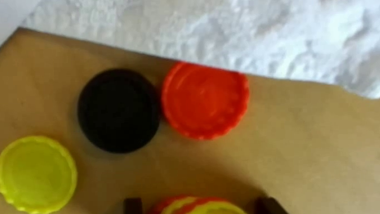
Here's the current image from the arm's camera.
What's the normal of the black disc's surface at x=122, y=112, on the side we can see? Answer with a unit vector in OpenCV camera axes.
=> [0.09, 0.13, -0.99]
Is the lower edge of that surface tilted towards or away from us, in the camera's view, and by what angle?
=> Away by 8°
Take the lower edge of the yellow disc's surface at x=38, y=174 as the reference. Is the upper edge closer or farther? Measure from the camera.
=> Closer
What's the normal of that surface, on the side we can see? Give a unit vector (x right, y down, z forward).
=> [0.14, 0.14, -0.98]
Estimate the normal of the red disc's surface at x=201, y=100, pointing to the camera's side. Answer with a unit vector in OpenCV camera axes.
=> [0.14, 0.17, -0.98]
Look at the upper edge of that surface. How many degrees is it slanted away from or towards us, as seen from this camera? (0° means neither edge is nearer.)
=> Towards by 9°
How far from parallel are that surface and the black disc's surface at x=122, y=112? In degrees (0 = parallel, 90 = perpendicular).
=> 4°
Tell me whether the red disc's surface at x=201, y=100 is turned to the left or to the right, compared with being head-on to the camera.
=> Right
